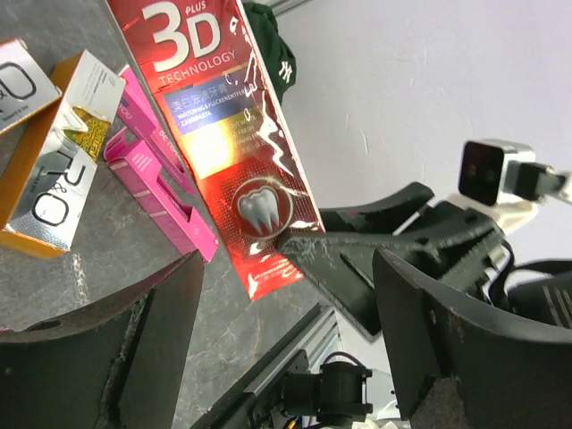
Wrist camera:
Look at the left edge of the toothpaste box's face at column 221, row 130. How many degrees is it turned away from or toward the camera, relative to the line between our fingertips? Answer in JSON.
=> {"direction": "toward", "degrees": 12}
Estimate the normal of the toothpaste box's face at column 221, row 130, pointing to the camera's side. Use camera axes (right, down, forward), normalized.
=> [0.19, 0.25, -0.95]
